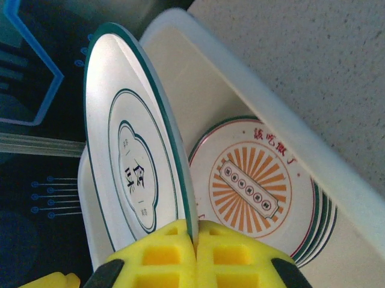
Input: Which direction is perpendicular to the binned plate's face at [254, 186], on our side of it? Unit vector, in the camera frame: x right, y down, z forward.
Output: [-0.74, -0.06, -0.67]
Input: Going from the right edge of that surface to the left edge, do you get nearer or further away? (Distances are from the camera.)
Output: further away
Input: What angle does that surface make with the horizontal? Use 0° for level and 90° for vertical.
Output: 5°
